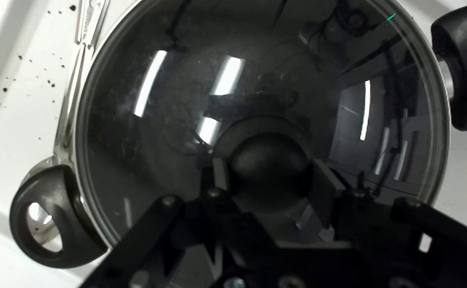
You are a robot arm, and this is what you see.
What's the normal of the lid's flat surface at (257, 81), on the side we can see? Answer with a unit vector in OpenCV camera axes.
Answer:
[0.08, 0.16, -0.98]
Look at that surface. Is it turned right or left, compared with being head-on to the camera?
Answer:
right
